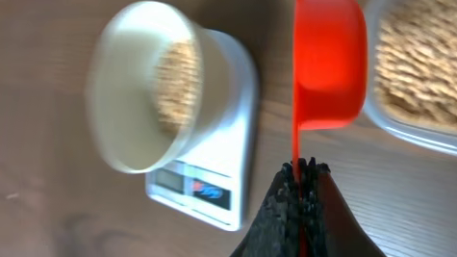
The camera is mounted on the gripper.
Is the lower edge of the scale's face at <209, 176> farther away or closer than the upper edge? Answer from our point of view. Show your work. Normal (right, down, forward): (-0.66, 0.09, -0.74)
Result: Farther away.
